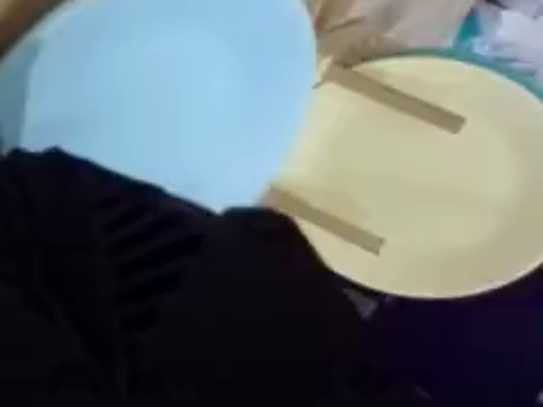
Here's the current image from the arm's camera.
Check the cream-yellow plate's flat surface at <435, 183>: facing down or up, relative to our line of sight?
down
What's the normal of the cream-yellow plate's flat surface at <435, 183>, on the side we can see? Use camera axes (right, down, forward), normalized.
[-0.15, 0.32, -0.94]
